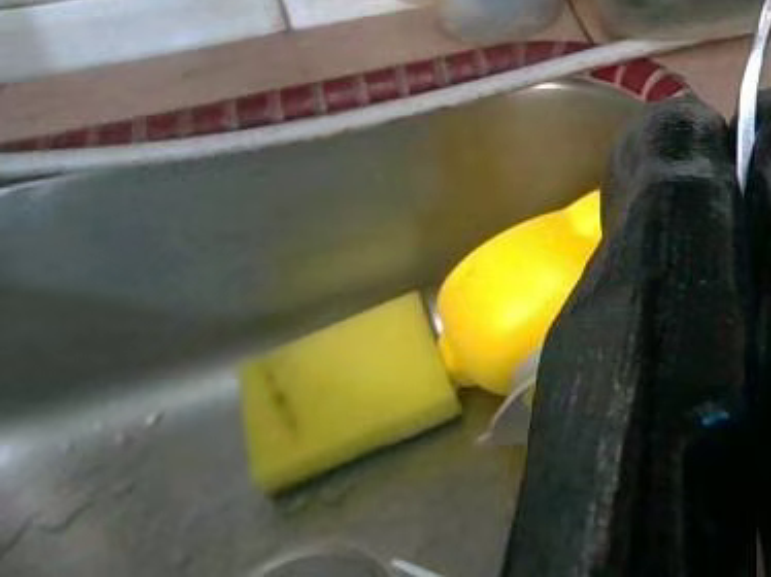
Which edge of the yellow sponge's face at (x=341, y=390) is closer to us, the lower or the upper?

lower

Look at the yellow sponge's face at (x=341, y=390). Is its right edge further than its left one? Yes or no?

no

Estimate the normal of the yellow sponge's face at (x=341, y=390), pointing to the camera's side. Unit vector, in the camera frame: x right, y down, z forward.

x=-0.27, y=-0.53, z=-0.80

